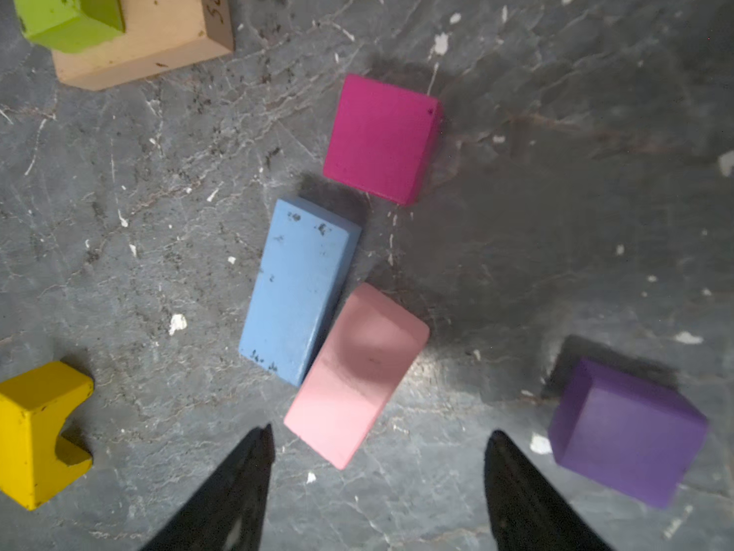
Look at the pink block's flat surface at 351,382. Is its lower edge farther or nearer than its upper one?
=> farther
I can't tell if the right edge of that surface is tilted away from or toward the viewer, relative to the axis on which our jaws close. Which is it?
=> toward
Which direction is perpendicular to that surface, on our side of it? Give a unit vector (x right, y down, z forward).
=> x=-0.31, y=0.23, z=-0.92
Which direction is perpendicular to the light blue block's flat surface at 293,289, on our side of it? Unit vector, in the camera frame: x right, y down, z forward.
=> x=-0.32, y=0.23, z=-0.92
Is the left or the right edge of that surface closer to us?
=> right
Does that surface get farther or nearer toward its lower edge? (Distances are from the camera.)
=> farther
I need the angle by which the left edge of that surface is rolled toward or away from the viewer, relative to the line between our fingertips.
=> 17° away
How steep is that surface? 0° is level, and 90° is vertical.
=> 0°
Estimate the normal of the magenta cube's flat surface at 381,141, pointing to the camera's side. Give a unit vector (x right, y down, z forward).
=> x=-0.32, y=0.21, z=-0.92
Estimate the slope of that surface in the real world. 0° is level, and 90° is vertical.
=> 1°
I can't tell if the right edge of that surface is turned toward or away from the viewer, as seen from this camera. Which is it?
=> toward
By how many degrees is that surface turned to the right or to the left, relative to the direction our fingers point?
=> 18° left
